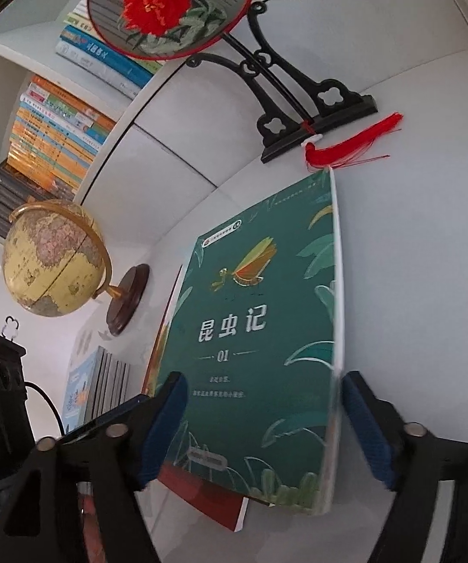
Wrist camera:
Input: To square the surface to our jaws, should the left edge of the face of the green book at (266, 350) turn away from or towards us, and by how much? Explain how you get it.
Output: Normal (right, down, forward): (-0.70, -0.47, -0.54)
Line between the fingertips: (0.99, 0.00, -0.10)
Result: turn it 40° towards us
